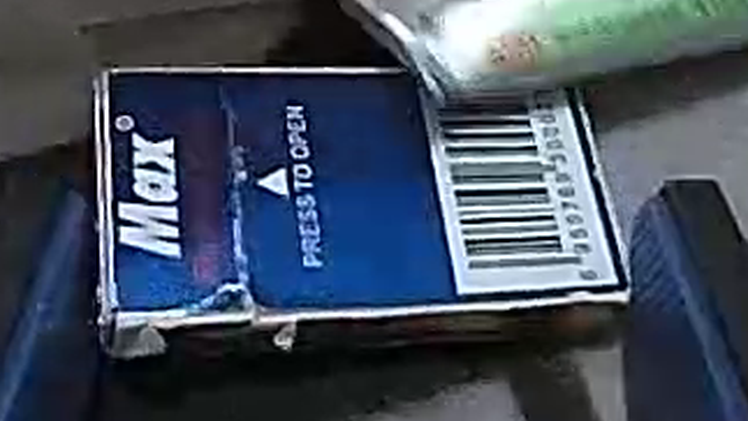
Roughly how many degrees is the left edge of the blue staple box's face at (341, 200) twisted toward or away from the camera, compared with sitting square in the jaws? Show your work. Normal (right, down, forward): [0.16, -0.44, -0.89]
Line between the fingertips: [1.00, 0.00, 0.02]
Result: 8 degrees toward
